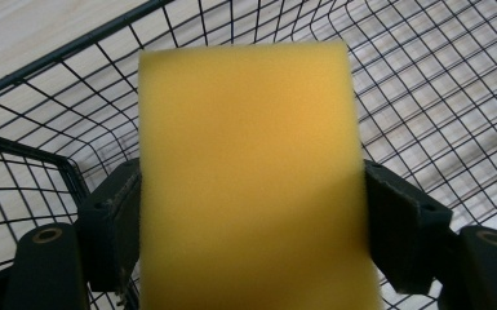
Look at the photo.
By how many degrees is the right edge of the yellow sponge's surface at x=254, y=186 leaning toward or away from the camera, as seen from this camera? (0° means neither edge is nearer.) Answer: 6° away from the camera
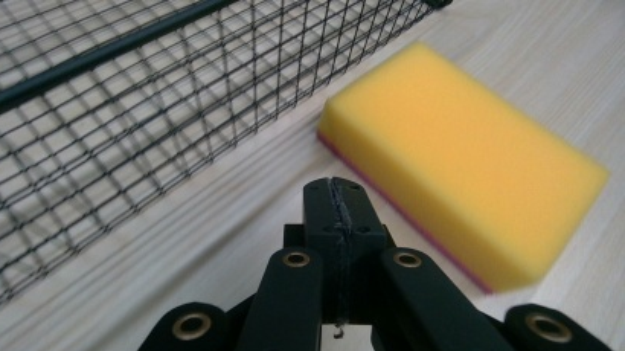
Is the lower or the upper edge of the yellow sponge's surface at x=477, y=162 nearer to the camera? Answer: the lower edge
